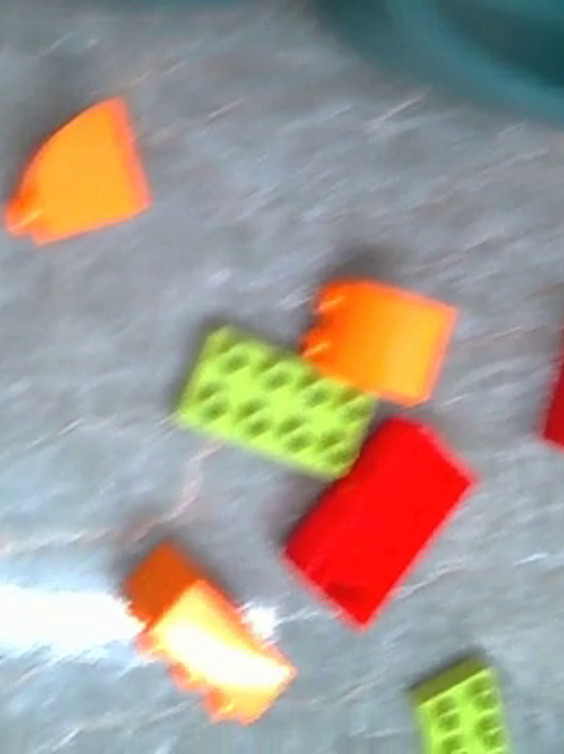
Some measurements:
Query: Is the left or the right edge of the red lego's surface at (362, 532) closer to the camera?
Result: the left edge
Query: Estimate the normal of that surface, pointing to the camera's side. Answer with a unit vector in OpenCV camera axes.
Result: [0.41, 0.19, -0.89]
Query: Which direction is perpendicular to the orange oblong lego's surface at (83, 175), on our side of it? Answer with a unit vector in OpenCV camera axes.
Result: [0.42, 0.19, -0.89]
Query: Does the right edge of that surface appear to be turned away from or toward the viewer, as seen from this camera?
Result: away from the viewer
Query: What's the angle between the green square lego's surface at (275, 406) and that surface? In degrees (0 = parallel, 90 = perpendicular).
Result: 1 deg
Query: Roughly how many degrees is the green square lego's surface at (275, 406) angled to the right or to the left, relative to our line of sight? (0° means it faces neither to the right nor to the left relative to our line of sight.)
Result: 24 deg to the right
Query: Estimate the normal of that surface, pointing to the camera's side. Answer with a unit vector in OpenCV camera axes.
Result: [0.40, 0.18, -0.90]
